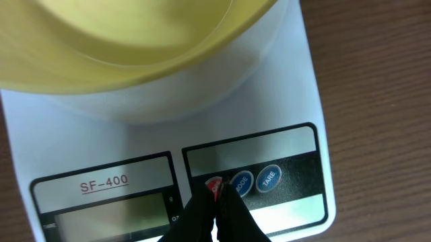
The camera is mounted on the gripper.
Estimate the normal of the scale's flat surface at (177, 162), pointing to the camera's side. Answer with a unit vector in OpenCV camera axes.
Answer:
(0.07, 0.07, -1.00)
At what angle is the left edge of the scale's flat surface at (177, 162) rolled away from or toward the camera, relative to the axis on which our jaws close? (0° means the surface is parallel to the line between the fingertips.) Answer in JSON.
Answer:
{"direction": "toward", "degrees": 4}
